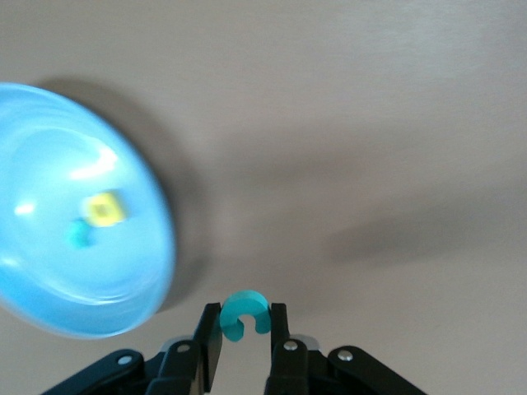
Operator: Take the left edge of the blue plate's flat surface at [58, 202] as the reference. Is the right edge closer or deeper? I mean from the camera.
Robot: closer
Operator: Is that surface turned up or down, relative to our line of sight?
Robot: down
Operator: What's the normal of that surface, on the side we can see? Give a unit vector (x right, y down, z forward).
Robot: (-0.24, 0.32, -0.92)
